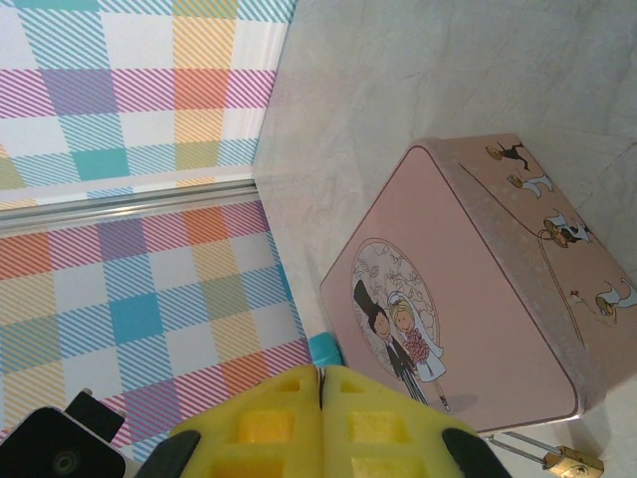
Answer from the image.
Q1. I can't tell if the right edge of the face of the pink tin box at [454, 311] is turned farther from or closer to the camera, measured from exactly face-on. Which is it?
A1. closer

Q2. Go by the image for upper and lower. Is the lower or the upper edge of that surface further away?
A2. lower

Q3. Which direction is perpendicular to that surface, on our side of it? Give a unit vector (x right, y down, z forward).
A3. (-0.89, 0.18, -0.41)

